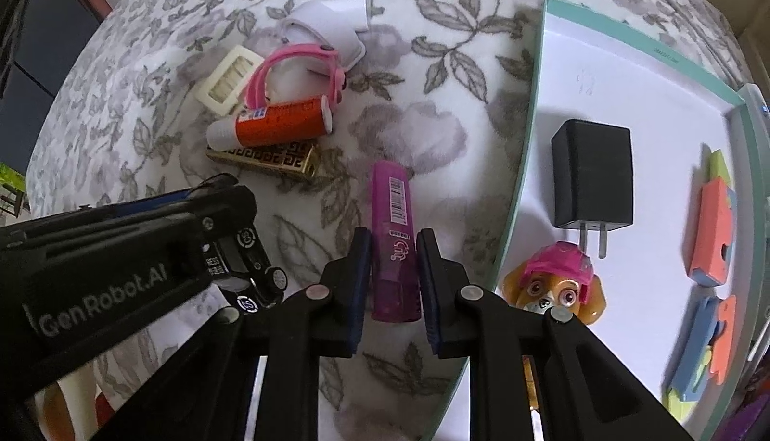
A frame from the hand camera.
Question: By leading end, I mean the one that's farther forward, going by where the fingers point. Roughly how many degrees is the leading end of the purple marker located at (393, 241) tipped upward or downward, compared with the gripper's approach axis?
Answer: up by 40 deg

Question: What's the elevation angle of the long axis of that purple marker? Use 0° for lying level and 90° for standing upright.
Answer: 12 deg

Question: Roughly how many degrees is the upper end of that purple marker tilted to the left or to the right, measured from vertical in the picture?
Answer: left by 3 deg

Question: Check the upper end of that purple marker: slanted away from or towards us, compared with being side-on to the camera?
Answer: away

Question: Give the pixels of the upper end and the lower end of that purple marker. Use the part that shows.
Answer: (389, 160) and (397, 322)

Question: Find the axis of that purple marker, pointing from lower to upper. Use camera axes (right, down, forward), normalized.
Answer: [-0.03, -0.92, 0.39]

